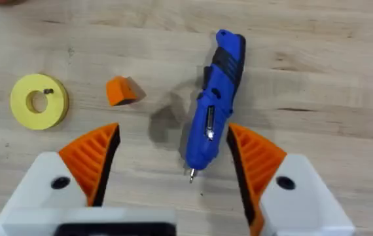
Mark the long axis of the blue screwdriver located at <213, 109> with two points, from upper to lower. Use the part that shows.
<237, 32> and <190, 182>
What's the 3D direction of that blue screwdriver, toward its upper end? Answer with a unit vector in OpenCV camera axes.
[0.29, -0.96, -0.04]
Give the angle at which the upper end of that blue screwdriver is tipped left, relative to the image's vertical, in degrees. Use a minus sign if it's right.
-17
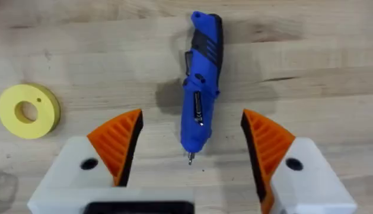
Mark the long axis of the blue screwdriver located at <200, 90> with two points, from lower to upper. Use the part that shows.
<191, 164> and <210, 12>
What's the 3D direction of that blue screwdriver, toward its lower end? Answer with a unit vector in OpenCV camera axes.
[-0.11, 0.98, 0.16]
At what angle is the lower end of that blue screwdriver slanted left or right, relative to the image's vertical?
Left by 7°
